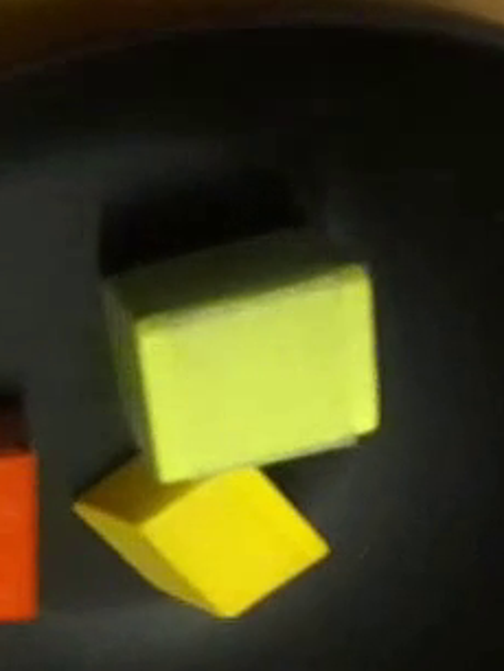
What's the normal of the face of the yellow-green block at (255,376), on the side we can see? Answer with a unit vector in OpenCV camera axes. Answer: x=0.22, y=0.48, z=-0.85
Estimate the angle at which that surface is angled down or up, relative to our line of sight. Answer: 31° down.
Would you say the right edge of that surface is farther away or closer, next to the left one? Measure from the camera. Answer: Farther away.
